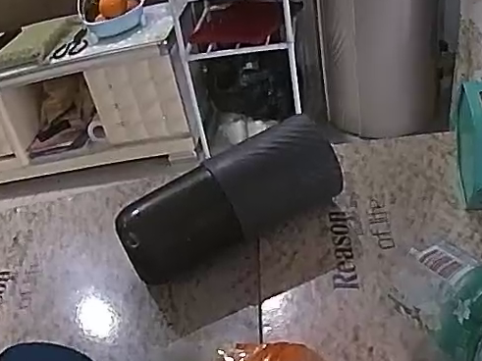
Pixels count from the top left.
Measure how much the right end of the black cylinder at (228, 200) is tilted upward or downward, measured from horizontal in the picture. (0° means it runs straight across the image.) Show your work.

Ends: right (330, 144); left (128, 258)
Result: Upward by 29 degrees

